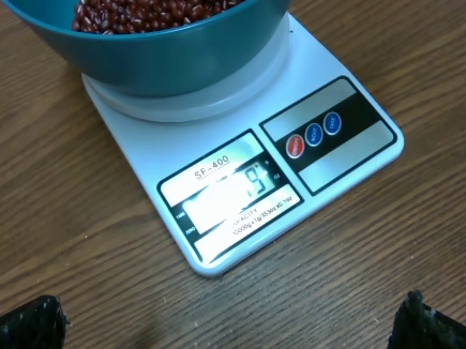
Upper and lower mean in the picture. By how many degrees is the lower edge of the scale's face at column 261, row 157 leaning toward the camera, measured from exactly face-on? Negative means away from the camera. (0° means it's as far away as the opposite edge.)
24
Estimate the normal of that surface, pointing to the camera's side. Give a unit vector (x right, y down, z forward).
x=-0.01, y=-0.36, z=-0.93
